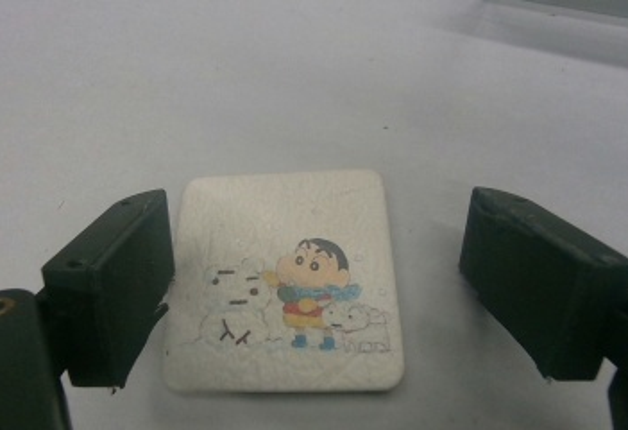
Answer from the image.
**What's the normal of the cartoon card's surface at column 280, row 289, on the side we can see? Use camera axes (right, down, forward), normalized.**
(-0.03, -0.43, -0.90)

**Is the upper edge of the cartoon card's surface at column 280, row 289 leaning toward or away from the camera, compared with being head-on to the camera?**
away from the camera

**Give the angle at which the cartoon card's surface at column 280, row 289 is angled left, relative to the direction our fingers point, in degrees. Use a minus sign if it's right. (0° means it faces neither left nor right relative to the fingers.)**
7

